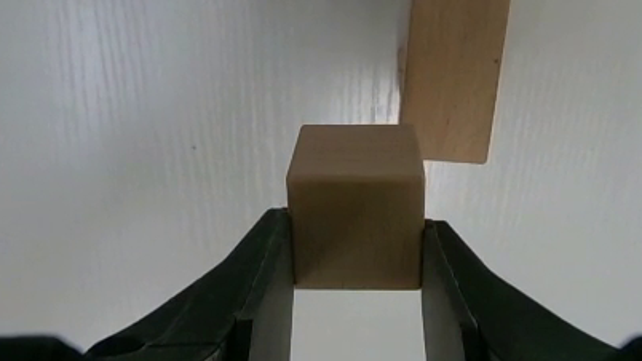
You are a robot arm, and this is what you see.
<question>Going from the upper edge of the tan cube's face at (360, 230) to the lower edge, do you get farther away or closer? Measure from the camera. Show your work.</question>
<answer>Normal (right, down, forward): (-0.10, 0.44, -0.89)
Result: Farther away</answer>
